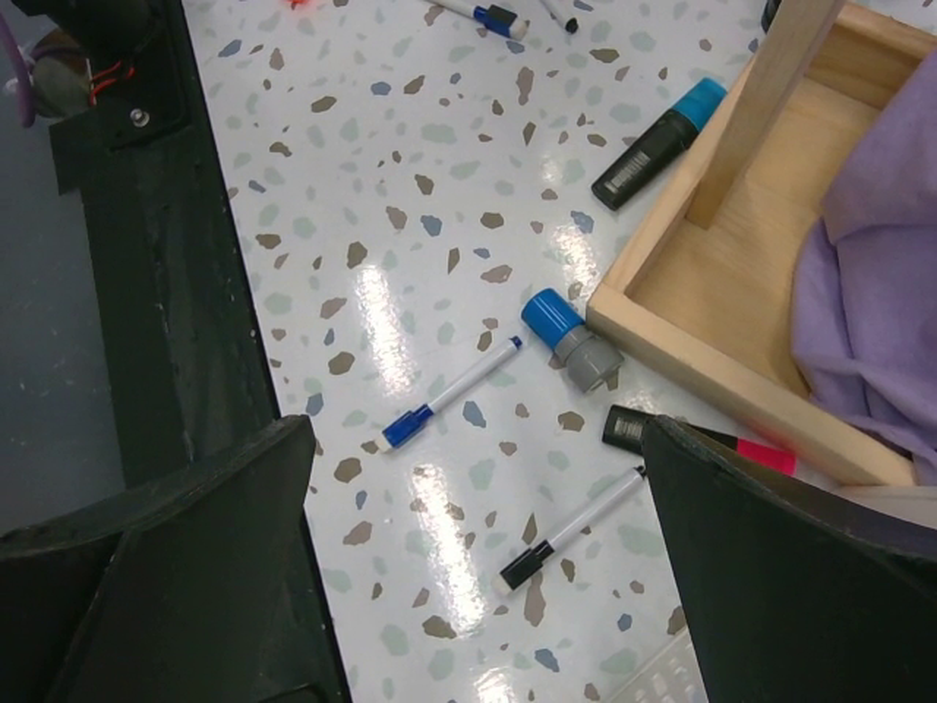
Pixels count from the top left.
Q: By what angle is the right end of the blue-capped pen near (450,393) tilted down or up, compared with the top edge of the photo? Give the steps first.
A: Ends: right (520,339); left (379,448)
Result: 38° up.
